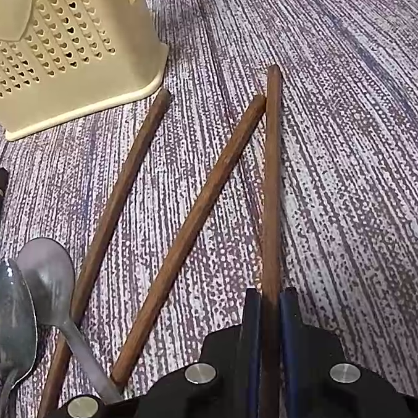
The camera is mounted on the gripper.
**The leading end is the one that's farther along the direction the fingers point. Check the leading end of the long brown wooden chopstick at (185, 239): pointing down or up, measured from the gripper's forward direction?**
Up

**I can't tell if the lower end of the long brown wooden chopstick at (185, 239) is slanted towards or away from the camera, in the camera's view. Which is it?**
Towards the camera

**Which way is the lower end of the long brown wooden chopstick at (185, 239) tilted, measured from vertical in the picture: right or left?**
Left

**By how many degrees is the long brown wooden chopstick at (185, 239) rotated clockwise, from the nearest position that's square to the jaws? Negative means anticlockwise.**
28

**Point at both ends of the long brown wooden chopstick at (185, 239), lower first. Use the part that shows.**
(114, 386) and (264, 95)

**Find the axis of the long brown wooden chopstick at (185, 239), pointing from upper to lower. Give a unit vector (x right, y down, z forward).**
(-0.43, 0.82, -0.39)

